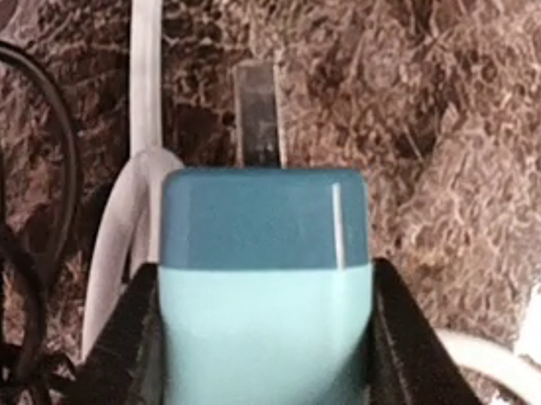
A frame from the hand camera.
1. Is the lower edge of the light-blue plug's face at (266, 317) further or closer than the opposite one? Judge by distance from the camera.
Further.
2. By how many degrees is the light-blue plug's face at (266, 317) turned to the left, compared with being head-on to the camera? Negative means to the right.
0
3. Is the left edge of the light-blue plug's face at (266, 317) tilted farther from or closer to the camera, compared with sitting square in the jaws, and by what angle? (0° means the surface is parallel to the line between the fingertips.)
0 degrees.
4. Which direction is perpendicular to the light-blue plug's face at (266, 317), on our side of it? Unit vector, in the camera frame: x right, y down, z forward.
[0.00, 0.17, -0.98]
